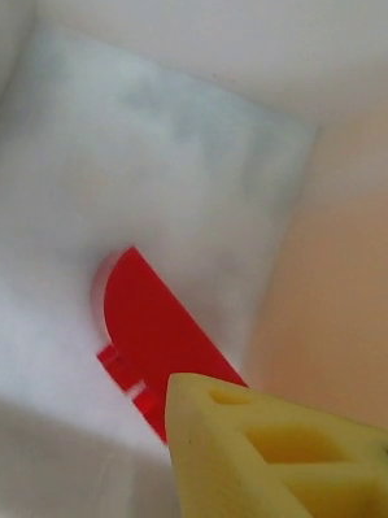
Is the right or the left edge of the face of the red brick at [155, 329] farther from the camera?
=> the right edge
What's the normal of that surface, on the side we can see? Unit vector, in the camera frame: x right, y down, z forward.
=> [0.25, 0.05, -0.97]
